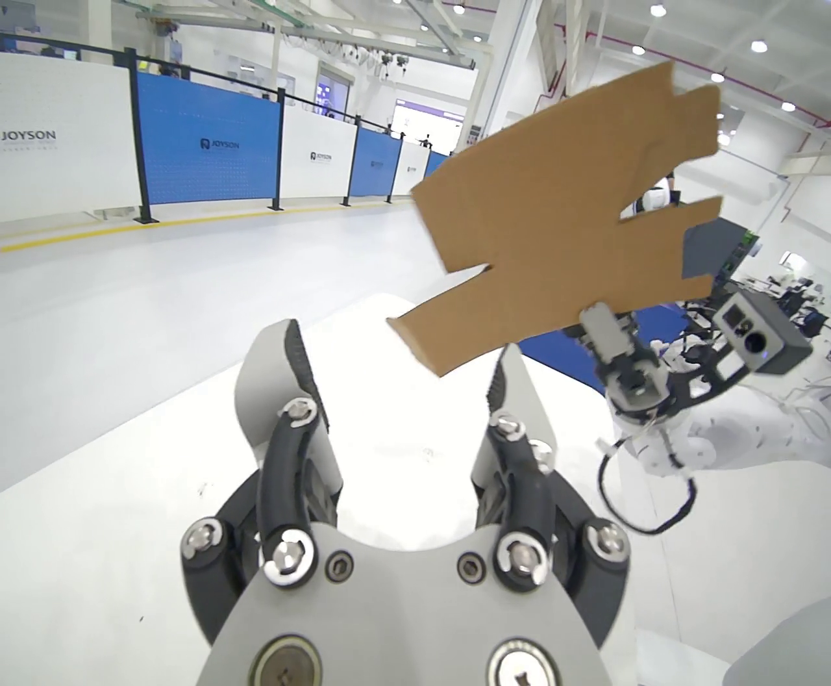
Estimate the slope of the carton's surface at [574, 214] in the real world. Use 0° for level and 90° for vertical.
82 degrees.
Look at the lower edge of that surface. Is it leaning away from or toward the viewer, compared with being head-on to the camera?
Away from the viewer.
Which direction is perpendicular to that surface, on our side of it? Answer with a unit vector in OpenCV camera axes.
x=-0.07, y=0.64, z=-0.76
